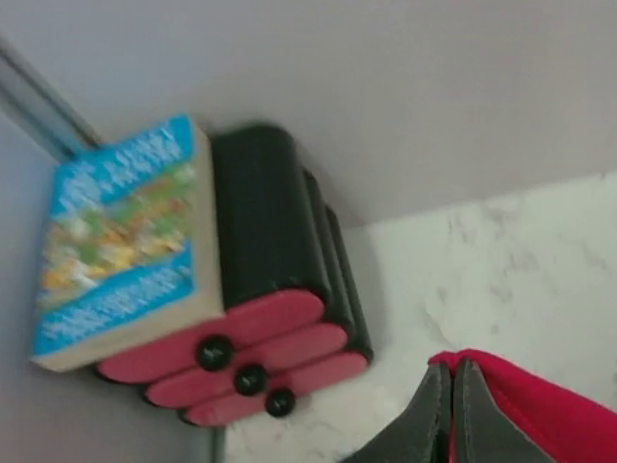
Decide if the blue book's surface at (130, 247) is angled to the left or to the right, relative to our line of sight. Left
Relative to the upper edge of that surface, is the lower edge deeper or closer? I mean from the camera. Closer
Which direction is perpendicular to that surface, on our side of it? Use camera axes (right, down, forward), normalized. x=-0.41, y=-0.59, z=-0.70
